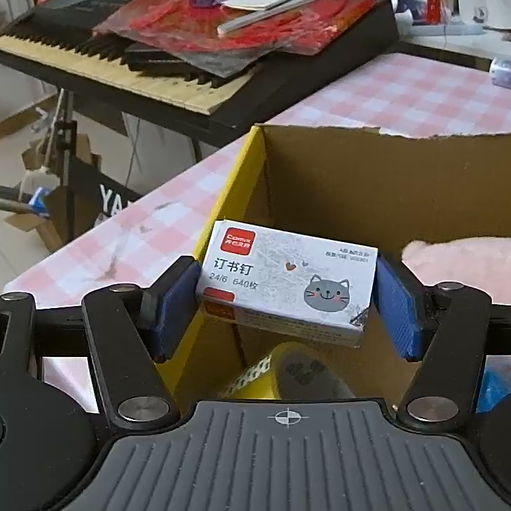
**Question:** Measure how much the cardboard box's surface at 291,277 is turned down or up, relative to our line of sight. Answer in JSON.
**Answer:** {"direction": "up", "degrees": 29}

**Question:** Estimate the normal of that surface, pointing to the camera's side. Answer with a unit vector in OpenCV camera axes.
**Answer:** x=-0.09, y=-0.52, z=-0.85

